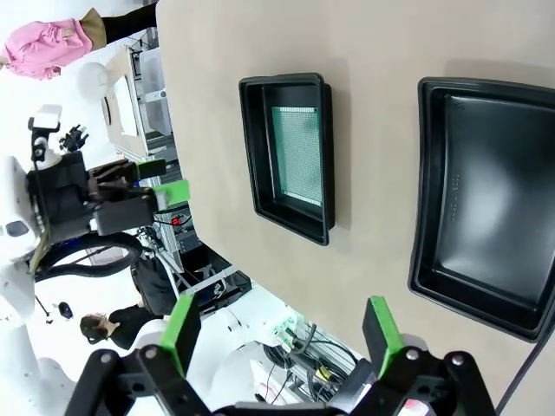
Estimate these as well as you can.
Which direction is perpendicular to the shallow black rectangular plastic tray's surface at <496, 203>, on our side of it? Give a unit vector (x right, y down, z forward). [-0.75, 0.33, -0.57]
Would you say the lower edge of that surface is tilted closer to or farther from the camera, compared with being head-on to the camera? farther from the camera
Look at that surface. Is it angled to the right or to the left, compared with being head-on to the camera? to the left
